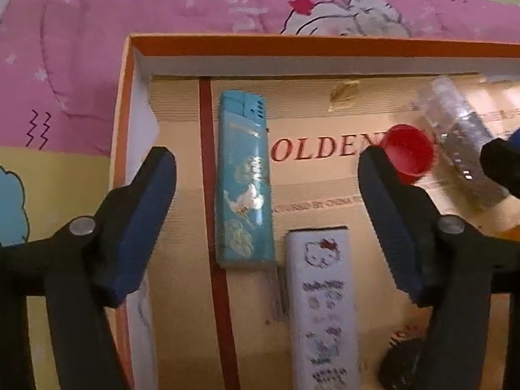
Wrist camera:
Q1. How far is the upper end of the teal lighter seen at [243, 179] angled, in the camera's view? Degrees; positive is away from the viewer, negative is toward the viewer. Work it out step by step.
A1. Ends: upper [244, 90]; lower [243, 266]
Axis, lower to upper (right, down, forward): x=-0.02, y=-0.95, z=0.32
Result: 22

